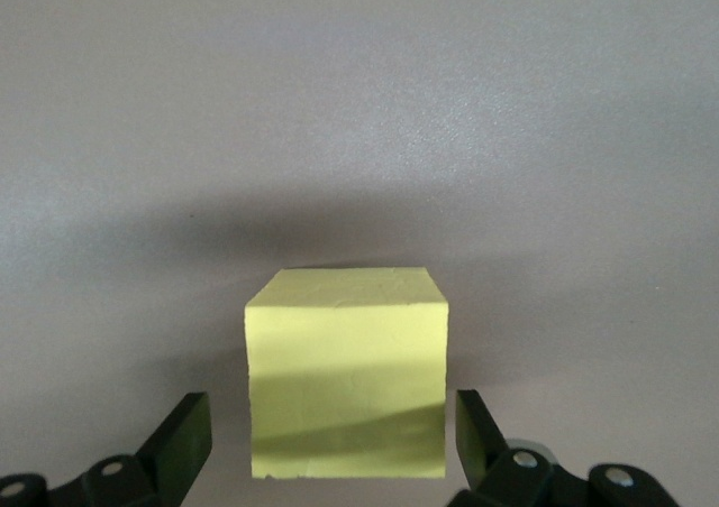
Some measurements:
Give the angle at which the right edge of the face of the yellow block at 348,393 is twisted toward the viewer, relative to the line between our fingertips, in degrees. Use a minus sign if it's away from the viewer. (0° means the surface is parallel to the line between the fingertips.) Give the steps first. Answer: Normal (right, down, forward): [-0.02, 0.12, -0.99]
Line between the fingertips: [1.00, -0.01, 0.00]
Result: 1
